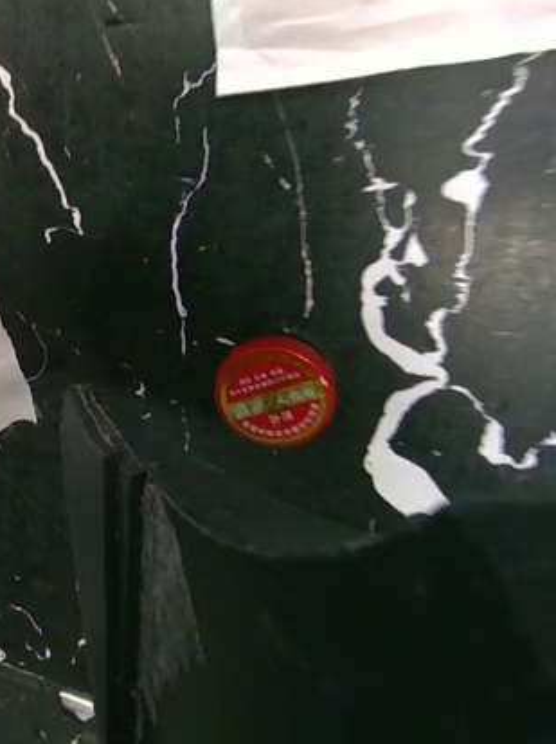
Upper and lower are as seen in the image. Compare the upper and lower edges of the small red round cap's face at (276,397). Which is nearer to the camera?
the upper edge
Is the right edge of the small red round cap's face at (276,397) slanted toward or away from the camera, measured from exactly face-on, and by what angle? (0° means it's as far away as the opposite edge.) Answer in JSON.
{"direction": "toward", "degrees": 5}
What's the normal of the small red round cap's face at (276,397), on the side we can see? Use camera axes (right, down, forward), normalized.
[-0.07, 0.37, -0.93]
